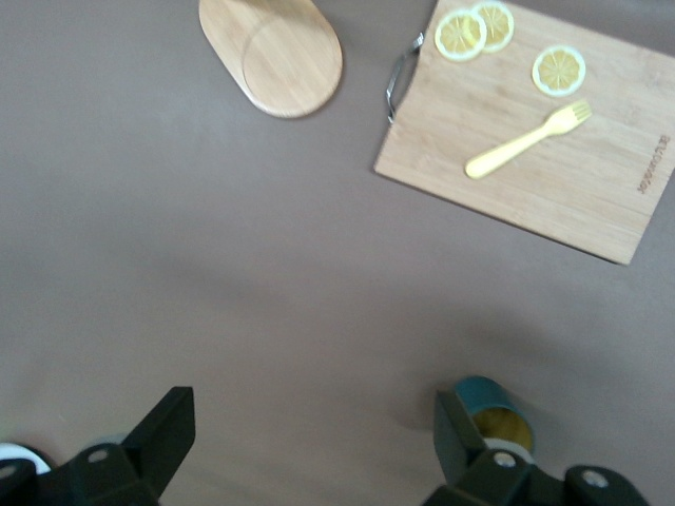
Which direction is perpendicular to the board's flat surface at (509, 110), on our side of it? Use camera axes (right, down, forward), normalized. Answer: x=-0.11, y=0.07, z=-0.99
